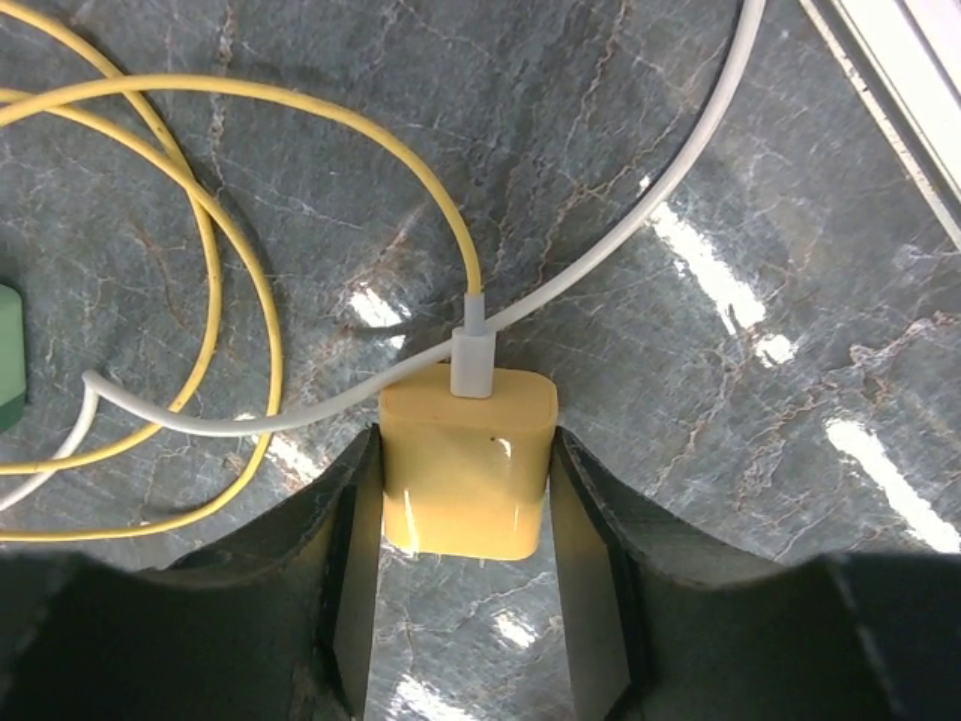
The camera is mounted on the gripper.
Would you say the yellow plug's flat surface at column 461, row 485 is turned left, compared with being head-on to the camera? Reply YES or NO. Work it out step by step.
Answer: Normal (right, down, forward): (-0.10, 0.41, -0.91)
Result: YES
